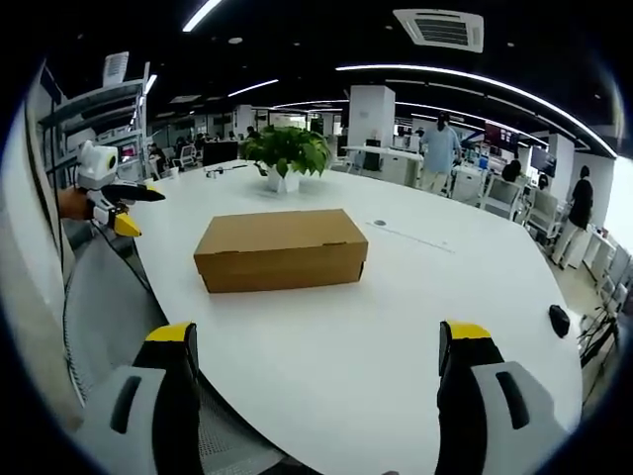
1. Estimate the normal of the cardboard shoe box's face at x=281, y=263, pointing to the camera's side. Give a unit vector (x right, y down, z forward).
[0.18, 0.53, -0.83]
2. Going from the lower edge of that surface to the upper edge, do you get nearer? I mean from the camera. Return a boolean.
true
